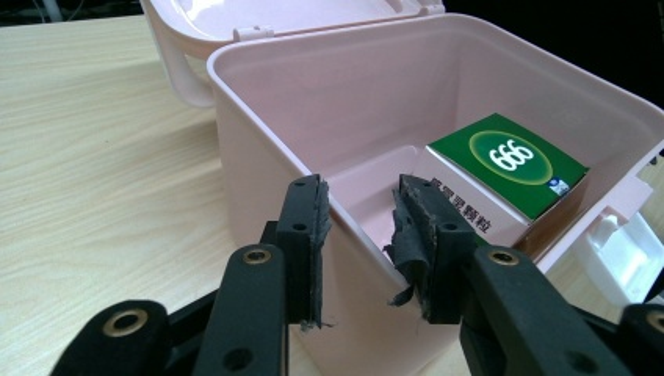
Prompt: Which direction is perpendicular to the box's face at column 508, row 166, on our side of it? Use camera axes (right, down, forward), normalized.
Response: [0.14, -0.69, -0.71]

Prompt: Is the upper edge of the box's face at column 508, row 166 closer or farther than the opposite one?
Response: farther

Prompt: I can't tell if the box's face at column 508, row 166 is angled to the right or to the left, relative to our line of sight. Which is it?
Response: to the right

